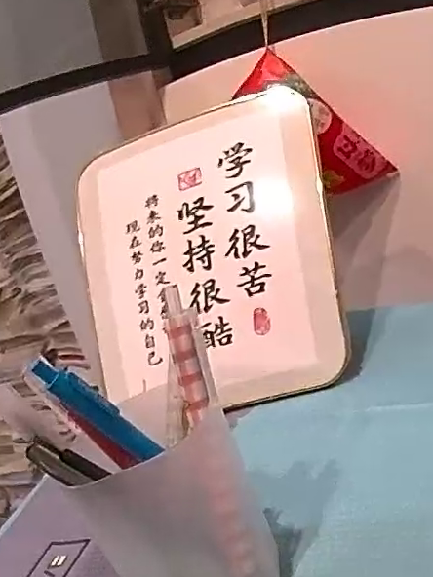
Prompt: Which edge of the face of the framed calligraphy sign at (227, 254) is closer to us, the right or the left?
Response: The right edge

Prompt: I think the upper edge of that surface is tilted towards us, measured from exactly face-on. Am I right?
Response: No

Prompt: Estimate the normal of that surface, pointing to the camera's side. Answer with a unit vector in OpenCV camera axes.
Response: (-0.36, -0.12, -0.93)

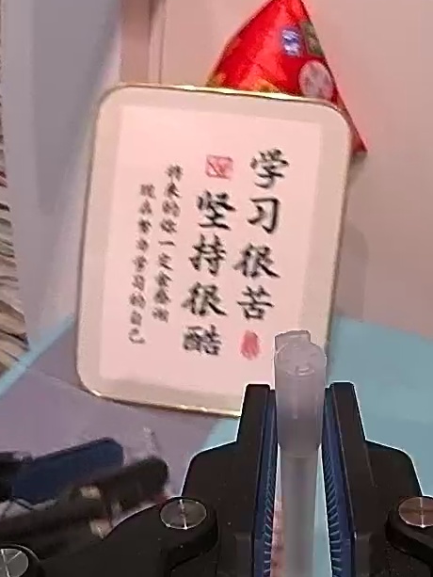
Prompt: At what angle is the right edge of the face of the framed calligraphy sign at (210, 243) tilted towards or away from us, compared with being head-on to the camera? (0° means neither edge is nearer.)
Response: 6 degrees towards us

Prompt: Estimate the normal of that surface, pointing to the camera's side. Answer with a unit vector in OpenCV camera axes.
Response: (-0.10, 0.14, -0.99)

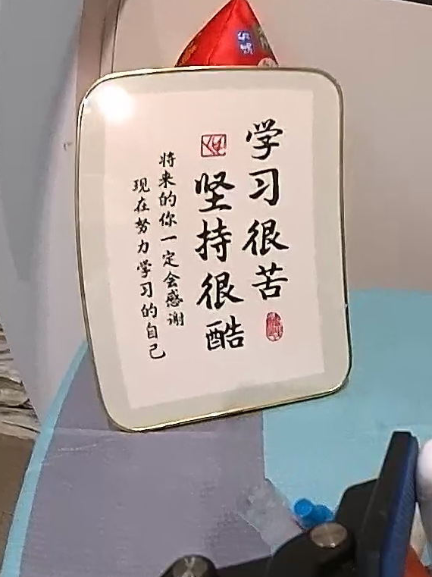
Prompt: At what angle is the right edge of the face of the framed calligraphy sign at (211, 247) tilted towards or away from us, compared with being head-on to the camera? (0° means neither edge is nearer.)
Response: 4 degrees away from us

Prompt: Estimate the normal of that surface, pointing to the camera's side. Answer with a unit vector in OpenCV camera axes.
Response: (0.08, 0.09, -0.99)

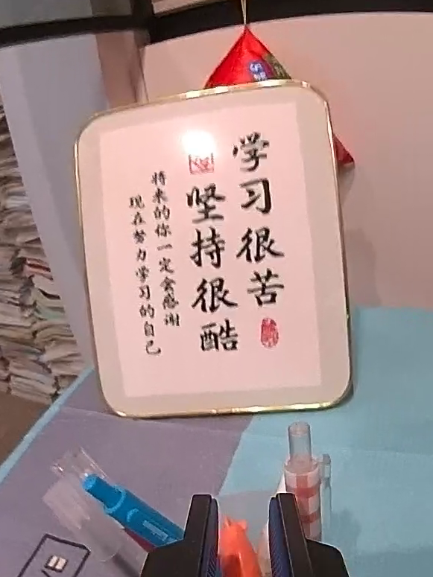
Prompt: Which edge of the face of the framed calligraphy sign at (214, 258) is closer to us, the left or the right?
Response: The right edge

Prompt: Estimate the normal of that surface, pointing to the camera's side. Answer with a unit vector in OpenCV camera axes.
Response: (-0.18, 0.03, -0.98)

